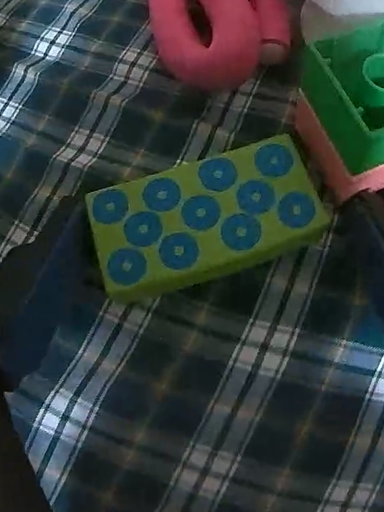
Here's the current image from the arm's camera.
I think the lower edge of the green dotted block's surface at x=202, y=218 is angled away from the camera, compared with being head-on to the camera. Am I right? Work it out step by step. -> Normal (right, down, forward): [-0.09, -0.23, -0.97]
Result: Nope.
